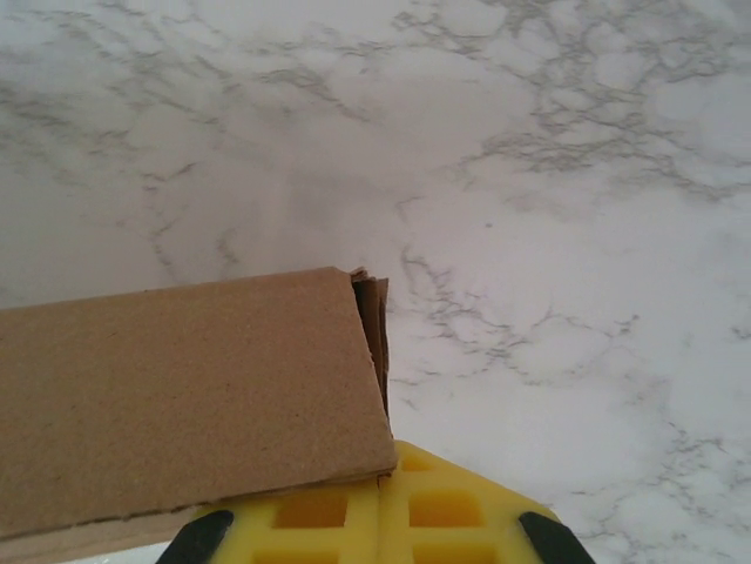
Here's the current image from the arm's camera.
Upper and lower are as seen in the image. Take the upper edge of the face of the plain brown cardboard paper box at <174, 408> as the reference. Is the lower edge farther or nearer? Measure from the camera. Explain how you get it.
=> Normal (right, down, forward): x=-0.01, y=-0.74, z=-0.67
Result: nearer
